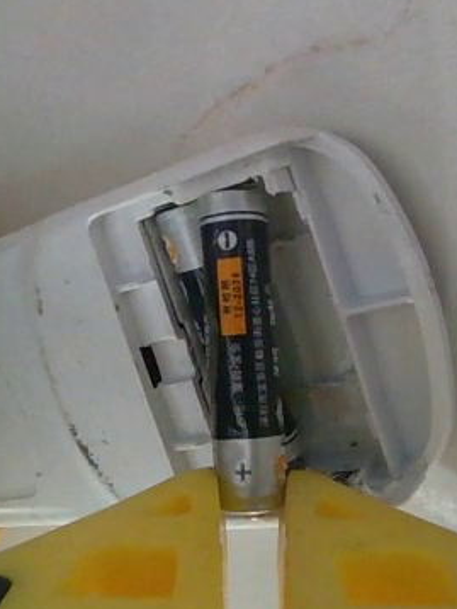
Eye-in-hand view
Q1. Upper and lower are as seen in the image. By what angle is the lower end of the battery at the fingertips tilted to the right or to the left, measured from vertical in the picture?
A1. 4 degrees to the right

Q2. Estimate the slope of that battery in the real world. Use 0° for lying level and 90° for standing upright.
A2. 15 degrees

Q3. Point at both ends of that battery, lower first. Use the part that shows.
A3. column 253, row 513 and column 228, row 188

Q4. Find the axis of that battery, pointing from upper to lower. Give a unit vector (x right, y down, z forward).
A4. (0.08, 1.00, -0.05)

